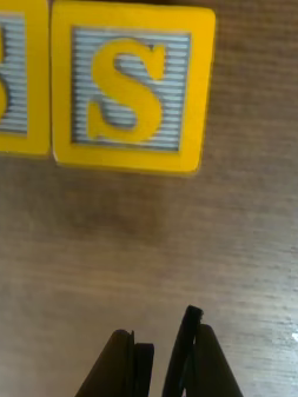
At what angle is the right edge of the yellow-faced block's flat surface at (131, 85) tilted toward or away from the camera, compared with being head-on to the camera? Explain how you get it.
Normal (right, down, forward): [-0.02, 0.35, -0.94]
Result: Toward by 3°.

